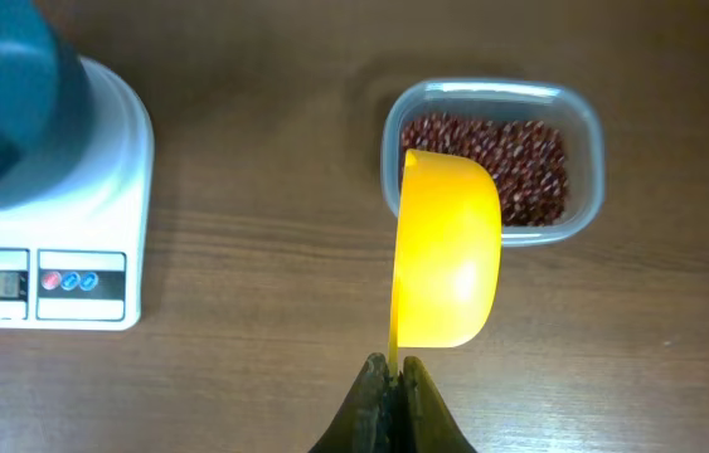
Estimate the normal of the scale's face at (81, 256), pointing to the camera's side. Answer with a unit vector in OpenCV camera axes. x=-0.05, y=-0.01, z=-1.00
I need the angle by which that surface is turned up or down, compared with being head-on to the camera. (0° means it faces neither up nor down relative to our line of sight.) 3° down
